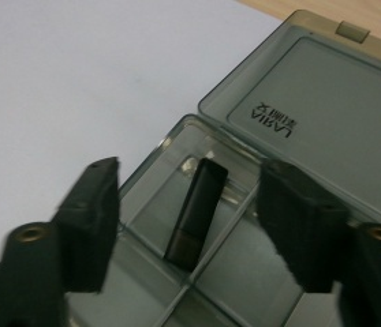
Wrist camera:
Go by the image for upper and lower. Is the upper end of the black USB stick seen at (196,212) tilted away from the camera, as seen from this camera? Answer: Yes
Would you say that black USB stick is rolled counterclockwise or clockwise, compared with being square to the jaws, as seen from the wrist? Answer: Clockwise
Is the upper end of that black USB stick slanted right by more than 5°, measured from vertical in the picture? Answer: Yes
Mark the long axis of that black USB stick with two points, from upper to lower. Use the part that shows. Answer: (214,161) and (177,266)
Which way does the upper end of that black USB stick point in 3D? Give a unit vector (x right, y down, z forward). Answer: (0.33, -0.87, 0.38)
